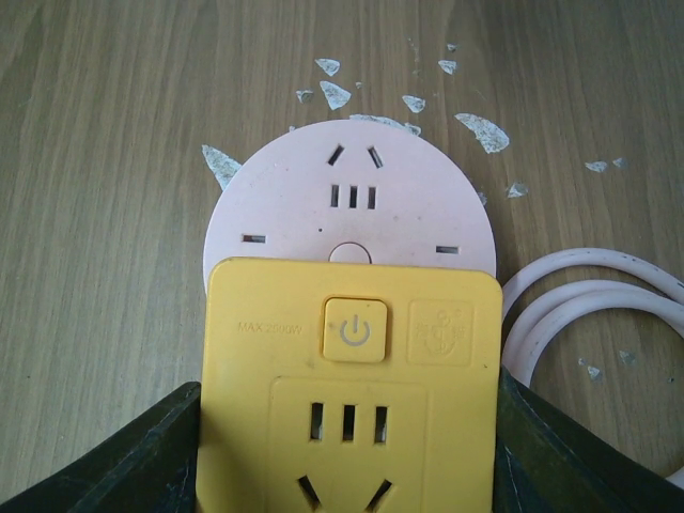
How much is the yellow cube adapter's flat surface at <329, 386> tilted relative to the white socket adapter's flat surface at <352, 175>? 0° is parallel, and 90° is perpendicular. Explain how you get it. Normal (right, down, forward): x=0.01, y=-0.07, z=-1.00
Other normal: x=-0.01, y=-0.10, z=-1.00
Result: 2°.
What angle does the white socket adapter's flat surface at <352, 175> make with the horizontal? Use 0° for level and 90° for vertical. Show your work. Normal (right, down, forward): x=-0.01, y=-0.10, z=-1.00
Up: x=-0.04, y=-0.26, z=-0.96
Result: 10°.
